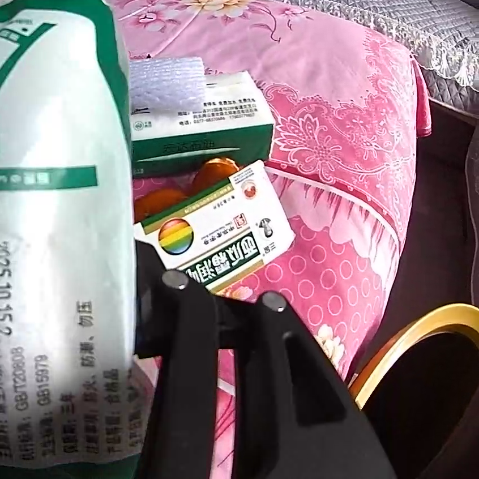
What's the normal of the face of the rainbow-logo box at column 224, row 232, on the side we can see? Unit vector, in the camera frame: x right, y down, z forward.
x=0.40, y=0.03, z=-0.92
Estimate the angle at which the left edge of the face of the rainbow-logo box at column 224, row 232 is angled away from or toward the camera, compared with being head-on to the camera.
21° toward
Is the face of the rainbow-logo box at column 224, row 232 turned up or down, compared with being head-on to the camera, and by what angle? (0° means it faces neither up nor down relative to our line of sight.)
1° down
